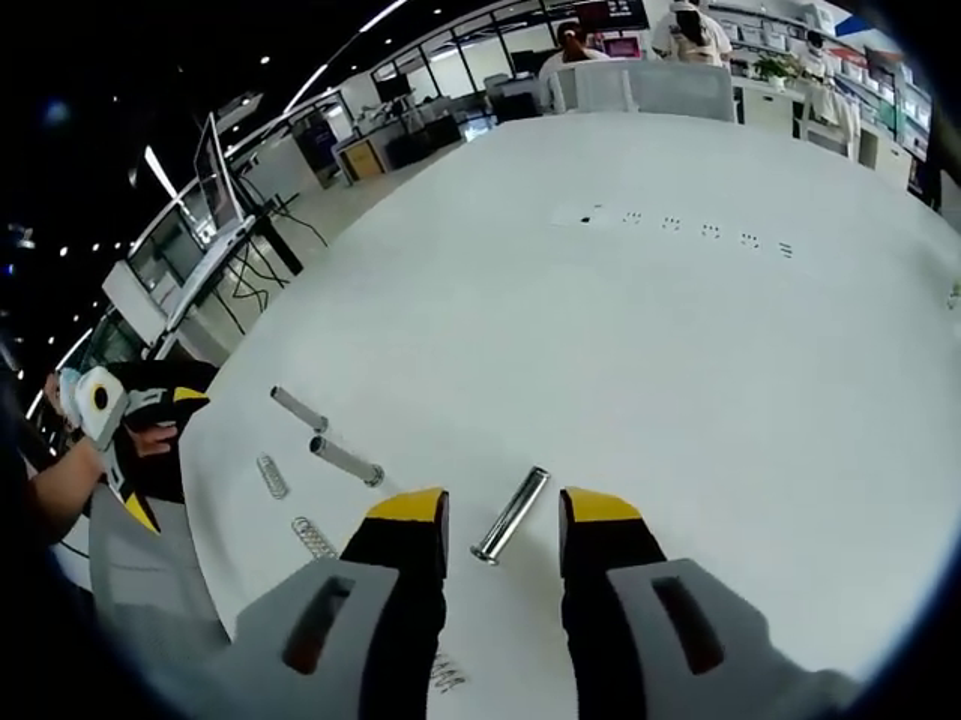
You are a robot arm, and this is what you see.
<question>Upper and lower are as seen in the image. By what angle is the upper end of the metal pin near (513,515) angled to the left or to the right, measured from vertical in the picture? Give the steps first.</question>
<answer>Ends: upper (542,469); lower (481,560)
Result: To the right by 34°</answer>
